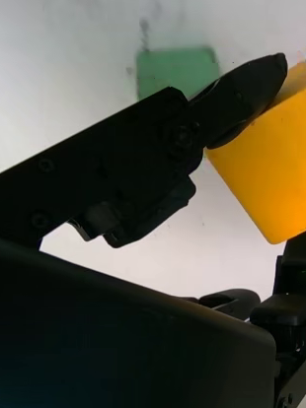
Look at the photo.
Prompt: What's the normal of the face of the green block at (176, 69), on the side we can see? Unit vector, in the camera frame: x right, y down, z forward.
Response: x=-0.20, y=-0.64, z=-0.74

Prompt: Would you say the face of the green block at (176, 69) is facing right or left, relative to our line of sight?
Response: left

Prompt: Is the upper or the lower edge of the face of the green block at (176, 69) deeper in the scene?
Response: upper

